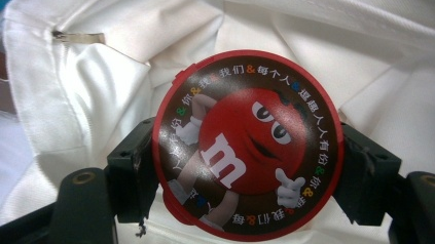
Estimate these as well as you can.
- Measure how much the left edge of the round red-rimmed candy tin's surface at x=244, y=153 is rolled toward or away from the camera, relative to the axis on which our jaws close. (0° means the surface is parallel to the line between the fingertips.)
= away by 2°
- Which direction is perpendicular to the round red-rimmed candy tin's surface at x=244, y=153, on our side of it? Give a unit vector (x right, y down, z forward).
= (-0.02, -0.03, -1.00)
